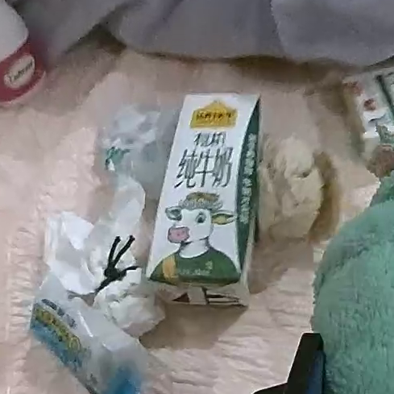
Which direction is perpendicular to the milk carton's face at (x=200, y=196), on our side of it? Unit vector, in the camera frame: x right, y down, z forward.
x=-0.22, y=-0.55, z=-0.81
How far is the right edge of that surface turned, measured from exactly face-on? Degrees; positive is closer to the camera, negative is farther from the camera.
15
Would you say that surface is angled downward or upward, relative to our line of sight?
upward
